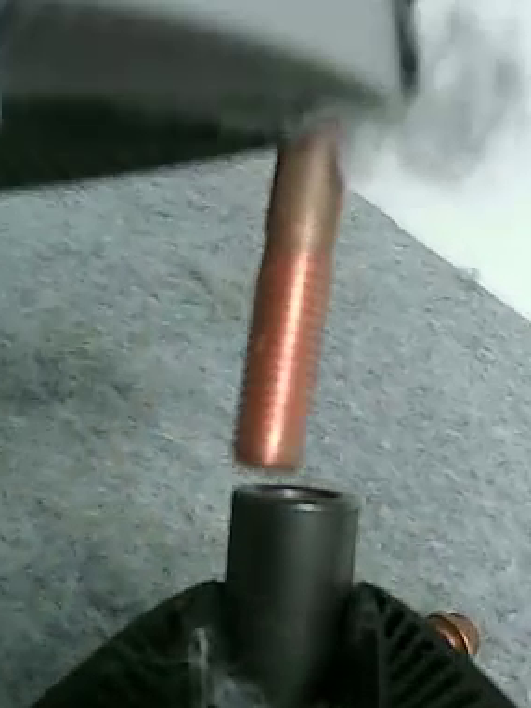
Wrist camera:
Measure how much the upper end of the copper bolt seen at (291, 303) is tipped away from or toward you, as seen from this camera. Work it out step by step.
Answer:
Ends: upper (320, 125); lower (263, 468)
Axis, lower to upper (right, down, forward): x=0.17, y=-0.98, z=0.09
Result: 9 degrees away from me.
